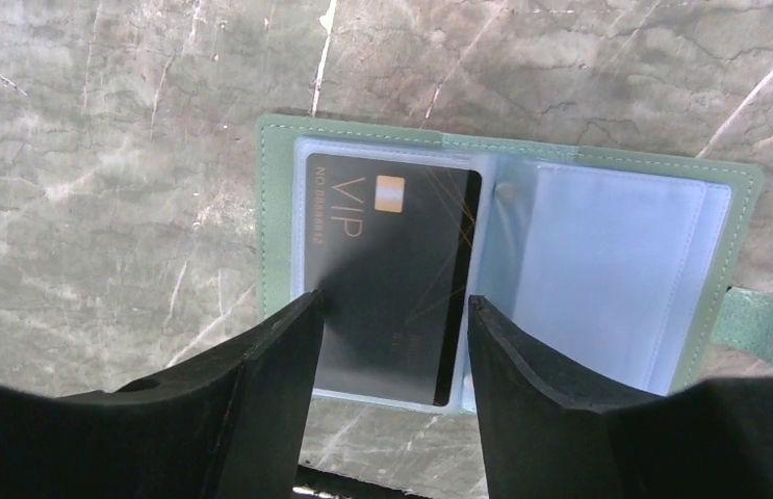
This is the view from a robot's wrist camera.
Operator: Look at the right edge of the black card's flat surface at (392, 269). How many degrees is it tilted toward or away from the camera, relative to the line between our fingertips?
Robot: 5 degrees toward
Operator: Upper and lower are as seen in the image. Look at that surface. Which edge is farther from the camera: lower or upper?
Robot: lower
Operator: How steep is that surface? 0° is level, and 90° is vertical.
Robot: 2 degrees
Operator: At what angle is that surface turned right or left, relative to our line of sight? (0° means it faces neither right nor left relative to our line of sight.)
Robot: 8 degrees left
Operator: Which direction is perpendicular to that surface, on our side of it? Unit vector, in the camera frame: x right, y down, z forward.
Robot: x=-0.14, y=0.32, z=-0.94
